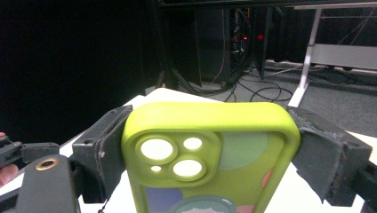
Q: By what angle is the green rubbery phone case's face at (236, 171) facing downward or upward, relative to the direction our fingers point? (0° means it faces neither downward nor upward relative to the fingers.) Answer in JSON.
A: {"direction": "down", "degrees": 13}
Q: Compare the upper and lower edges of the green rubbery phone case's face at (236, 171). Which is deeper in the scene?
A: the lower edge
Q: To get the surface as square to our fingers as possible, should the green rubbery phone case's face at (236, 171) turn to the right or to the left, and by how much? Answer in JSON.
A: {"turn": "left", "degrees": 3}
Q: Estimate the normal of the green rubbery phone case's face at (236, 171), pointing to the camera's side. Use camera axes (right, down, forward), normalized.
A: [0.06, 0.51, -0.86]
